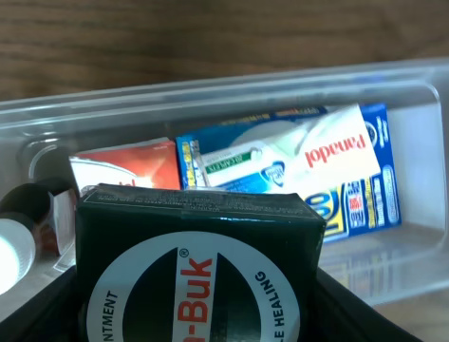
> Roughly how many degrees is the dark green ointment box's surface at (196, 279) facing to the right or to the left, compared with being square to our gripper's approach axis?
0 deg
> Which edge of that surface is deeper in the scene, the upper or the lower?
The lower edge
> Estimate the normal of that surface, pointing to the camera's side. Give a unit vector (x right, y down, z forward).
(0.13, 0.18, -0.98)
